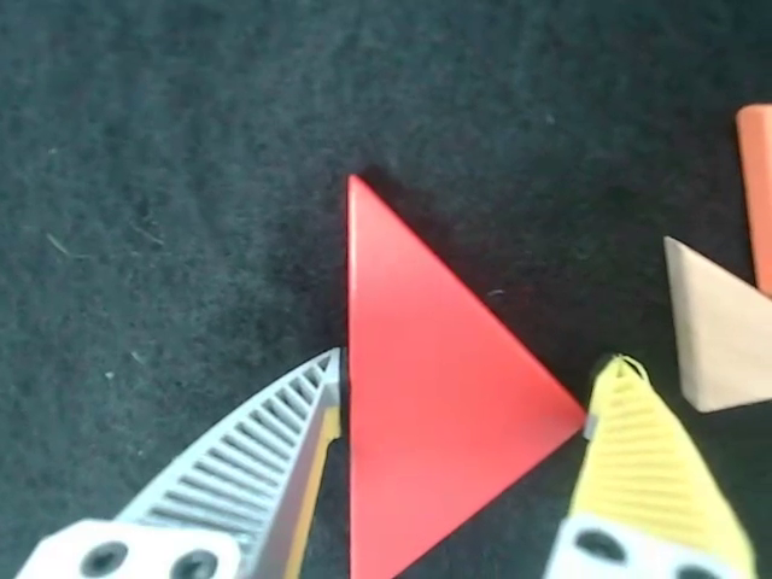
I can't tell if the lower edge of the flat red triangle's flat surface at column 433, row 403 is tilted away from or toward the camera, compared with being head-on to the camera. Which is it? Away.
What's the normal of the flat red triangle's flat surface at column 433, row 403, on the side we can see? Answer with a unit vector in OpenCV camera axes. (-0.03, 0.31, -0.95)
